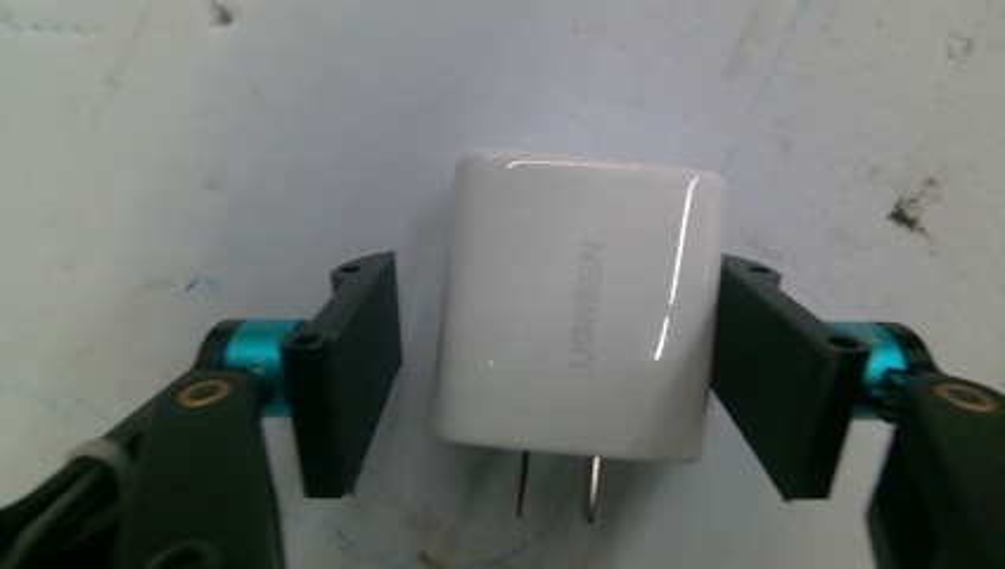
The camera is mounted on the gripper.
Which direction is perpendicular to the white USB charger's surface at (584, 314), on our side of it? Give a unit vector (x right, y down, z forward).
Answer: x=0.01, y=-0.06, z=-1.00
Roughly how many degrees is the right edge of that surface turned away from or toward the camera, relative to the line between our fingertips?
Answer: 0 deg
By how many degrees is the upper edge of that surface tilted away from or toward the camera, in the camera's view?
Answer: 0 deg
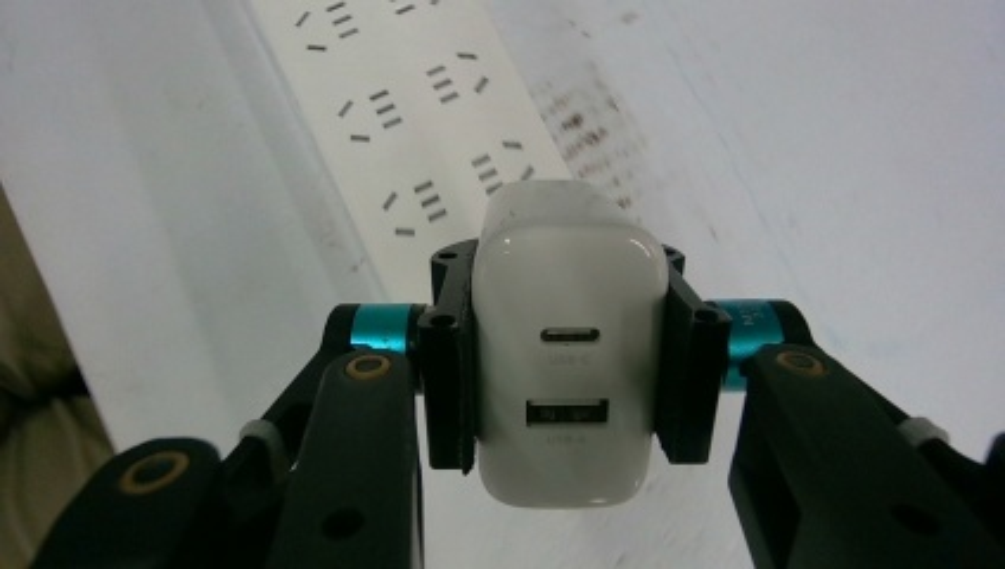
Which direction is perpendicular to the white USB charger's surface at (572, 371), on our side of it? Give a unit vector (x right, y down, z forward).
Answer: x=0.01, y=0.24, z=-0.97
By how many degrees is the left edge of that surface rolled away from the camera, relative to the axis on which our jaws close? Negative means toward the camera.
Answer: 0
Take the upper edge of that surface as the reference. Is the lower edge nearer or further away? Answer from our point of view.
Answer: further away
